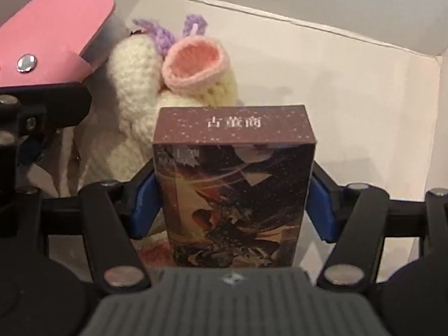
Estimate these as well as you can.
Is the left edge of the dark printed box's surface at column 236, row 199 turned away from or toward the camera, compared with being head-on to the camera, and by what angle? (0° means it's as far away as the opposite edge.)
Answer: 2 degrees away
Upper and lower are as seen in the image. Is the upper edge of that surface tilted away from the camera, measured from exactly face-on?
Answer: no
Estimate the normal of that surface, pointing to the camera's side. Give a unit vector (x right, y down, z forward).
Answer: x=-0.06, y=0.55, z=-0.83
